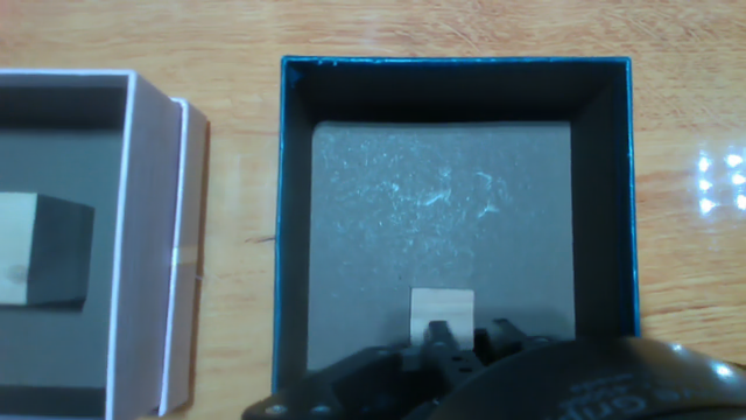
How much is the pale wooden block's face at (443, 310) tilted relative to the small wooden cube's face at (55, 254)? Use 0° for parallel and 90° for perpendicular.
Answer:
89°
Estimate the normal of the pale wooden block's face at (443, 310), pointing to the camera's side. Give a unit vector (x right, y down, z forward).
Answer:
(-0.02, -0.09, -1.00)
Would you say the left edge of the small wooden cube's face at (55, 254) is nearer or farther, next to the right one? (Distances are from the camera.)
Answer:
nearer
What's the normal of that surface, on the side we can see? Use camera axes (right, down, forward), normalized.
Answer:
(1.00, 0.04, -0.01)
